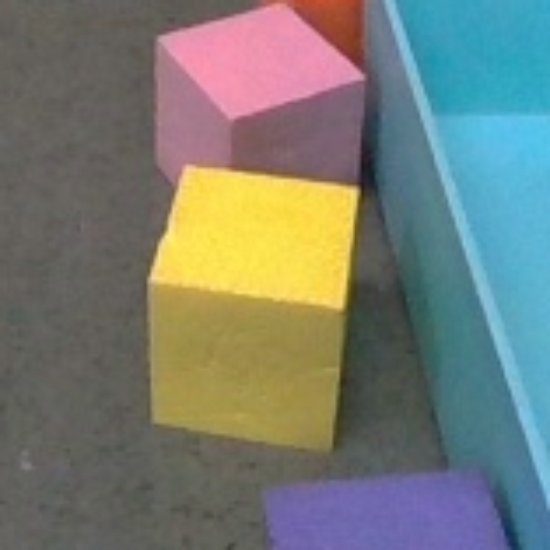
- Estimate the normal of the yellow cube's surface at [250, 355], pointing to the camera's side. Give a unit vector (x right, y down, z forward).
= x=-0.15, y=0.67, z=-0.73
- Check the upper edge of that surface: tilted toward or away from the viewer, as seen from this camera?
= Toward the viewer.
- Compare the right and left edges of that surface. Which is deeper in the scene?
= The left edge.
